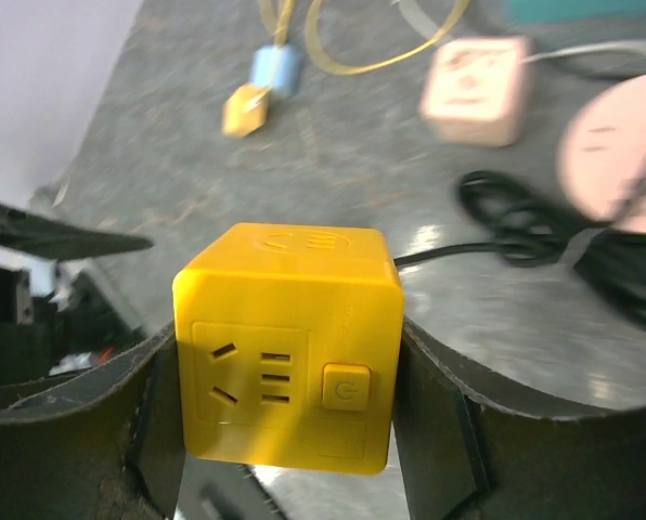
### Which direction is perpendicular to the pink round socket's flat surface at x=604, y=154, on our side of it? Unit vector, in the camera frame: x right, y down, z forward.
x=-0.50, y=-0.07, z=-0.86

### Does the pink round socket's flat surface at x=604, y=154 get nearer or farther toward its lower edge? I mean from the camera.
nearer

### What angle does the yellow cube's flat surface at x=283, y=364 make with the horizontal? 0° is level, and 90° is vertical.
33 deg

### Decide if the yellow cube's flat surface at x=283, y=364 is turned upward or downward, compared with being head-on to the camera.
downward

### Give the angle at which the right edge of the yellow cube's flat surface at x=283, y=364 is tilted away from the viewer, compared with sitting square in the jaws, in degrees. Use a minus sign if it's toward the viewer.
-6

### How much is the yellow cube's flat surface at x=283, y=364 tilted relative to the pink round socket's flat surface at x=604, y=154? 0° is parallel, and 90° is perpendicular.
34 deg

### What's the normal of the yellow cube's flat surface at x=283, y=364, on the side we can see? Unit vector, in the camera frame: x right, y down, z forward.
x=-0.04, y=0.28, z=-0.96

